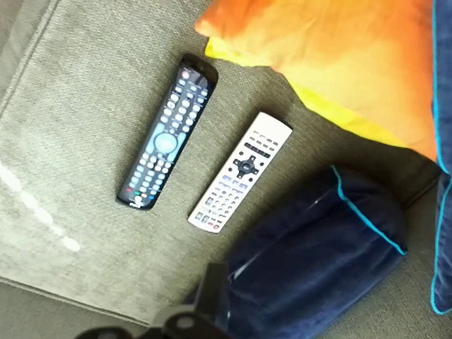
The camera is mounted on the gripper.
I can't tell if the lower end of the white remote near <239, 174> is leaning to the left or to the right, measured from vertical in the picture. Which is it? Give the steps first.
Ends: lower <201, 230>; upper <277, 118>
Result: left
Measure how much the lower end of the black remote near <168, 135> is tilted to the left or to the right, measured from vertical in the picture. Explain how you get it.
Ends: lower <132, 207>; upper <204, 61>
Result: 26 deg left
